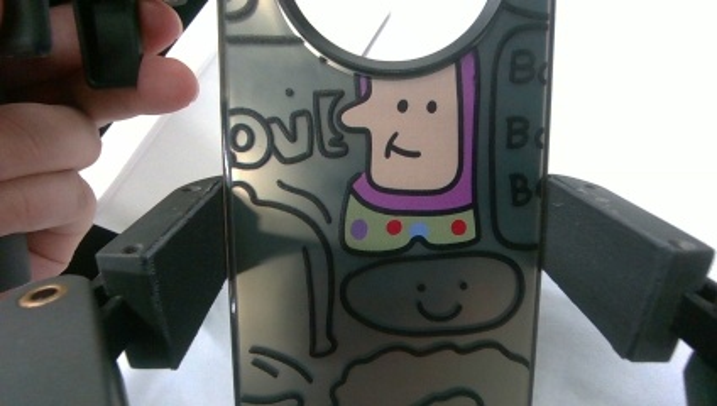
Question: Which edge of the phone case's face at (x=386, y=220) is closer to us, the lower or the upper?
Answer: Upper.

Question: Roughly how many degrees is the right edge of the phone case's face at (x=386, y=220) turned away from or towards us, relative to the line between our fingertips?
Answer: 0 deg.

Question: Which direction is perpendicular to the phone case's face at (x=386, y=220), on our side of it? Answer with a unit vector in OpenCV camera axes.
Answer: x=0.01, y=0.11, z=-0.99

